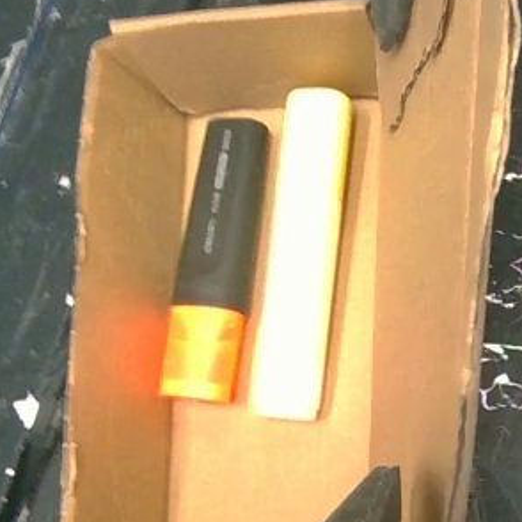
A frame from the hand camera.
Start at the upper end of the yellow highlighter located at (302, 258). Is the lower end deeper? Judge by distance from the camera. no
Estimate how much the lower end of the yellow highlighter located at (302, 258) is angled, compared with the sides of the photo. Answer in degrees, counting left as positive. 8
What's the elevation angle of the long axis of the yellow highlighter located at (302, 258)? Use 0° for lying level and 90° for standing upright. 7 degrees
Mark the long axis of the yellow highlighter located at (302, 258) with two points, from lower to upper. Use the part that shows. (280, 418) and (326, 88)
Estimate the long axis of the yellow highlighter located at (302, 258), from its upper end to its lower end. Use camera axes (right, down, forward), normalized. x=-0.15, y=0.97, z=-0.19
